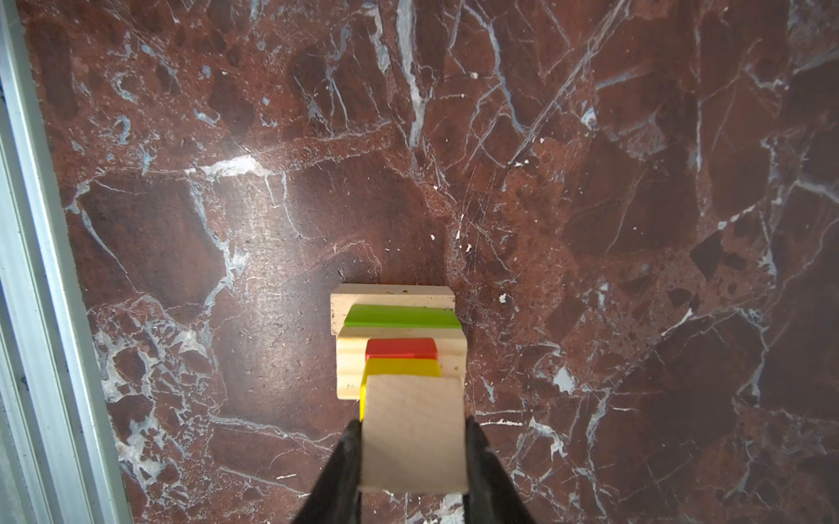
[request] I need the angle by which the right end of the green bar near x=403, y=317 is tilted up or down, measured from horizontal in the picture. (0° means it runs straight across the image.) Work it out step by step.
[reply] Ends: right x=460, y=319; left x=344, y=314
Result: Down by 2°.
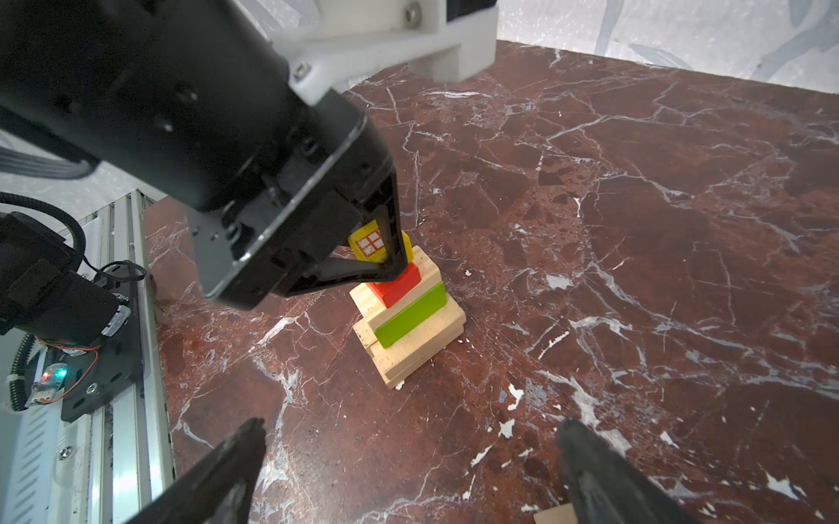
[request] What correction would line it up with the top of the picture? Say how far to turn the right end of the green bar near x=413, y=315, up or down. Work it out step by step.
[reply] Ends: right x=447, y=289; left x=378, y=341
Result: Turn it down by 37°.
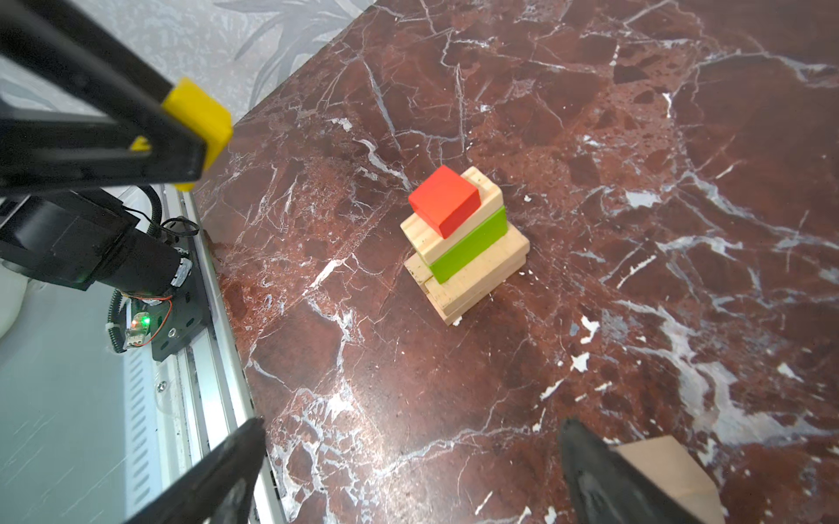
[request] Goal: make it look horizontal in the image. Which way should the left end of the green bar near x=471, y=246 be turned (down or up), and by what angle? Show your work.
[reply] Ends: left x=434, y=277; right x=510, y=214
Result: Turn it up by 40°.
